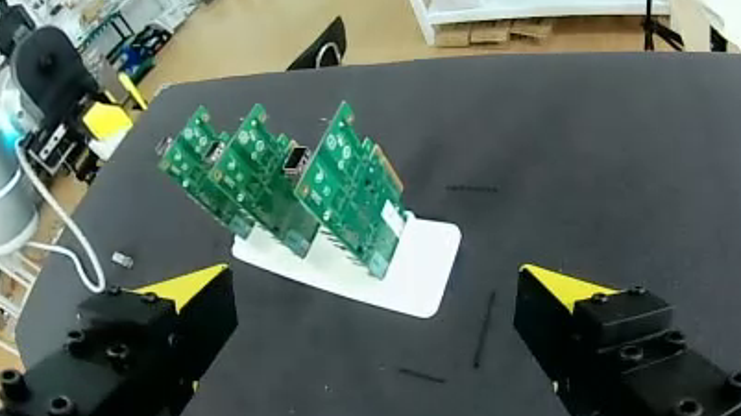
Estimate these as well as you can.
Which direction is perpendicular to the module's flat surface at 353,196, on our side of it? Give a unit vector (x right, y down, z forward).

(0.84, 0.13, -0.52)

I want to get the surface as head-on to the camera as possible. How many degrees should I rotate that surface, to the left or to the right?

turn it 56 deg left

